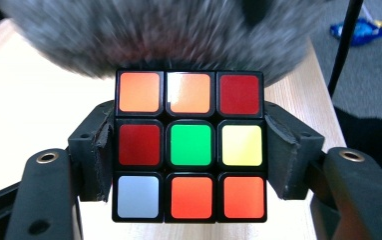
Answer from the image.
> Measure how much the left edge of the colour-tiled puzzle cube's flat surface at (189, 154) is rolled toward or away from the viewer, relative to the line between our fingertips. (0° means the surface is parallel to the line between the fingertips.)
0°
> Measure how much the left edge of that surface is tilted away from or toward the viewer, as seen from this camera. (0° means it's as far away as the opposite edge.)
Toward by 5°
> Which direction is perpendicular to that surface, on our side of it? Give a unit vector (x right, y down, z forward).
[0.09, -0.10, -0.99]
